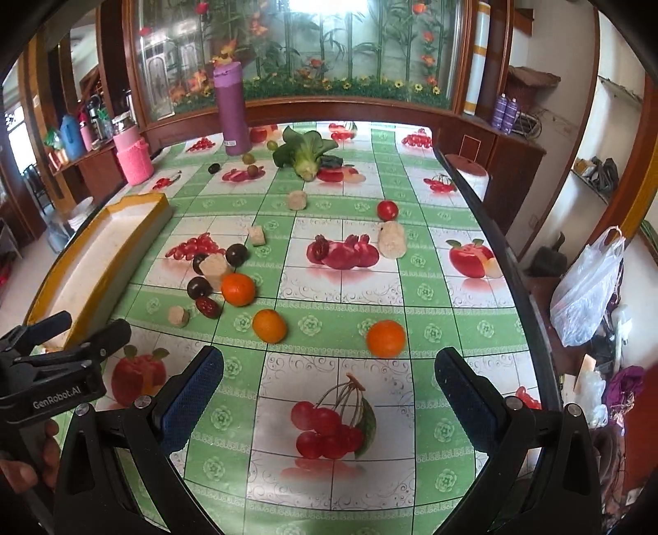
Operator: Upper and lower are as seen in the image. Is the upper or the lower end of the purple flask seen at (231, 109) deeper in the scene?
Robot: lower
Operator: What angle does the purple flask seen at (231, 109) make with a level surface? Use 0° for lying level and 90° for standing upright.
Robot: 89 deg
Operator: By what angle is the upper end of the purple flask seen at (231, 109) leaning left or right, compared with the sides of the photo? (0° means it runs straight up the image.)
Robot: 8 deg left
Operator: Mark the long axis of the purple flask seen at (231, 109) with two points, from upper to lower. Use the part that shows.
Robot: (226, 63) and (238, 155)
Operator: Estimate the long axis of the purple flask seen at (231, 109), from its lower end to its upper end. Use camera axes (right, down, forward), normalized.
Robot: x=0.03, y=-0.66, z=-0.75
